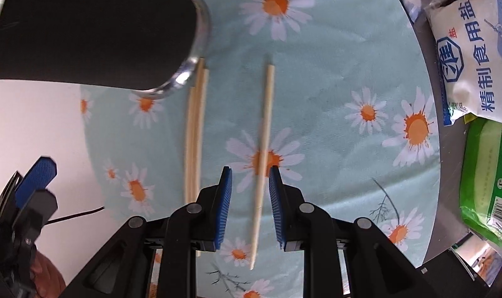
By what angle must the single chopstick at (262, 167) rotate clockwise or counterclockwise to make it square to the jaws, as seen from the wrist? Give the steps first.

Ends: upper (270, 63); lower (250, 269)
Axis, lower to upper (right, down, forward): x=0.08, y=-0.98, z=-0.19
Fingers: x=-0.01, y=-0.37, z=0.93
Result: Turn it 4° CCW.

